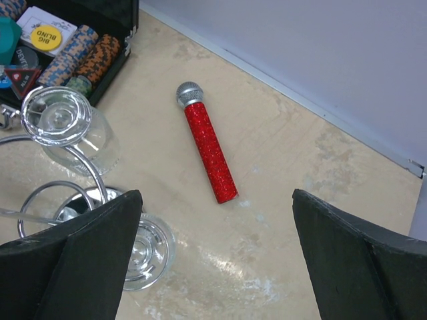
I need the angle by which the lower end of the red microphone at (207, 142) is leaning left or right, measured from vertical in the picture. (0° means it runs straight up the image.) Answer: 21° right
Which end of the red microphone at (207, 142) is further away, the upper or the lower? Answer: The upper end
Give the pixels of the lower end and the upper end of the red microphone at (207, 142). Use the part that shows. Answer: (229, 200) and (184, 82)
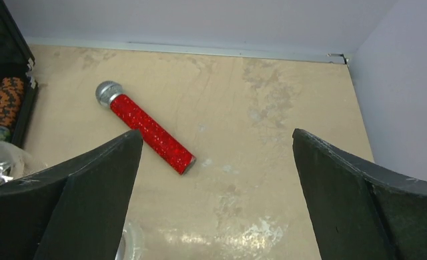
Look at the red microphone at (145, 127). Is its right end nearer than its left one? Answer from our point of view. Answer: Yes
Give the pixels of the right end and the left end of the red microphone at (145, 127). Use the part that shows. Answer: (189, 168) and (99, 84)
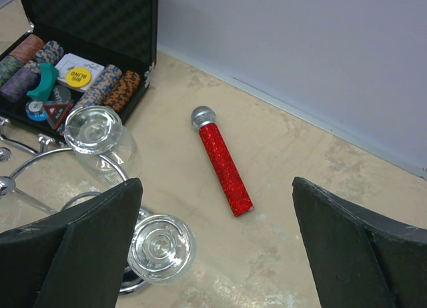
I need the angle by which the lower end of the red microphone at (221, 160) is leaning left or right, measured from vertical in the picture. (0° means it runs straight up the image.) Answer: 23° right
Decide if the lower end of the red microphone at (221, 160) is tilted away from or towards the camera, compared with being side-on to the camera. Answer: Towards the camera
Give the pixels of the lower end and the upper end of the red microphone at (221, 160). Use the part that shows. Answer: (244, 213) and (198, 107)
